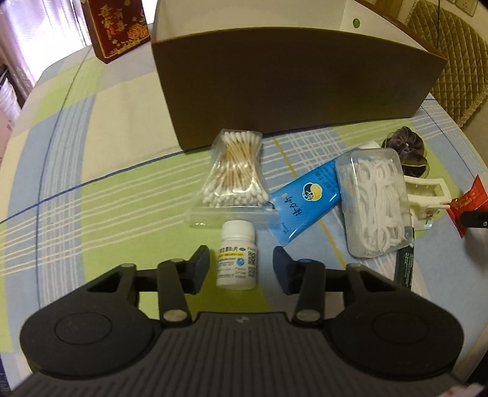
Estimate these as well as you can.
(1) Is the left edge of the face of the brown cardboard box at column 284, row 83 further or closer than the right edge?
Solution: closer
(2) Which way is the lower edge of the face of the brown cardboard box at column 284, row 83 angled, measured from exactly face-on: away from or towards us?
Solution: away
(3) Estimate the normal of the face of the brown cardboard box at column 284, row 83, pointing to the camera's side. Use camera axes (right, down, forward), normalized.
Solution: [0.26, 0.87, -0.41]
